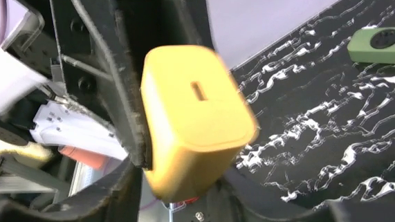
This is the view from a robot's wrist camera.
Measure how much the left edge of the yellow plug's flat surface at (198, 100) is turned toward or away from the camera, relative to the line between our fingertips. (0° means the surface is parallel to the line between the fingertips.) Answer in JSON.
{"direction": "toward", "degrees": 3}

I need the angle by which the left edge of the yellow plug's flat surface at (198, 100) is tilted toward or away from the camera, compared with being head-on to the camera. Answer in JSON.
{"direction": "toward", "degrees": 8}

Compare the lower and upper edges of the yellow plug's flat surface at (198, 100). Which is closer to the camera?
Lower

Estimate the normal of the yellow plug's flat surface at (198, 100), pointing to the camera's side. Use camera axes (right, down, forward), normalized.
[0.11, -0.54, -0.83]

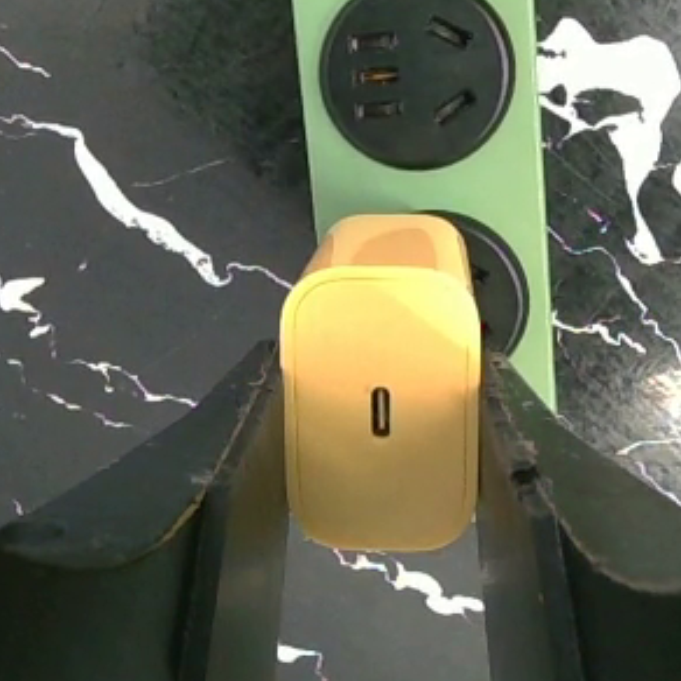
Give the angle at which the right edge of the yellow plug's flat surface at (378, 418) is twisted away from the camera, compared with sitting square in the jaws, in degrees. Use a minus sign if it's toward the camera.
-3

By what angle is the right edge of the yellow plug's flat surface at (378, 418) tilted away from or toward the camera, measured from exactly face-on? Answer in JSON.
{"direction": "toward", "degrees": 4}

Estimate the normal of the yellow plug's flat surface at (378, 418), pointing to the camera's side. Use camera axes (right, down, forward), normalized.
[-0.11, 0.37, -0.92]

